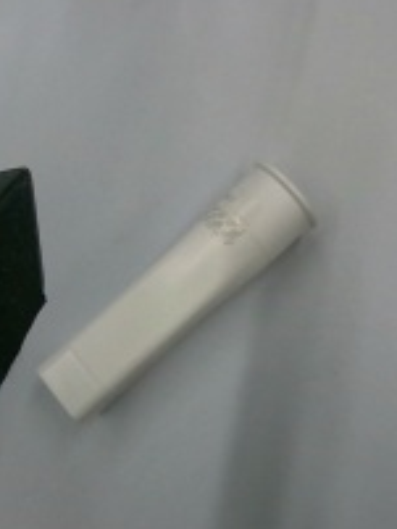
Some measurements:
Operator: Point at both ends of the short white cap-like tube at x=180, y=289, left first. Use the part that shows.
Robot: x=58, y=401 and x=294, y=185
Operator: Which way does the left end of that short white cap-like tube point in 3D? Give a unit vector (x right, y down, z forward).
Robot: [-0.74, 0.67, 0.01]
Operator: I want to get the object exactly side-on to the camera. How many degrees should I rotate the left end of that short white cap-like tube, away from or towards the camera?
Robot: Turn it towards the camera by 4 degrees.
